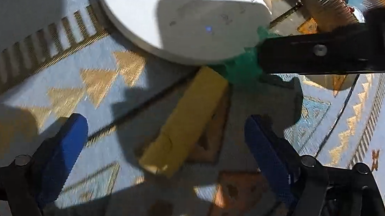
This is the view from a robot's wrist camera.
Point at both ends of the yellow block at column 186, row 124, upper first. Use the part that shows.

column 216, row 72 and column 153, row 174

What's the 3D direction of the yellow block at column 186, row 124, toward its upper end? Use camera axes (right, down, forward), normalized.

x=0.48, y=-0.81, z=0.33

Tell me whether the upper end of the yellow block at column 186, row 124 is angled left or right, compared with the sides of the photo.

Right

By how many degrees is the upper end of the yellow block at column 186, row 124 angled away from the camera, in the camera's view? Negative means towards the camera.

16

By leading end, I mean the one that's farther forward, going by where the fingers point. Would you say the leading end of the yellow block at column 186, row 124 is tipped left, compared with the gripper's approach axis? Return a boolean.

False

